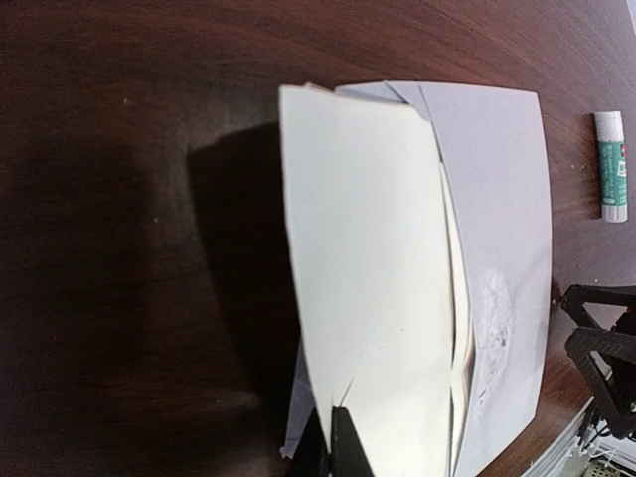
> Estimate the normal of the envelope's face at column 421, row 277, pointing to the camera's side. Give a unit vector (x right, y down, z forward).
(0.47, 0.10, -0.88)
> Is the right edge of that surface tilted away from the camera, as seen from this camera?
Yes
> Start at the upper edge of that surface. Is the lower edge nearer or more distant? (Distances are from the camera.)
More distant
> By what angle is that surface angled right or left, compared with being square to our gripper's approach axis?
31 deg right
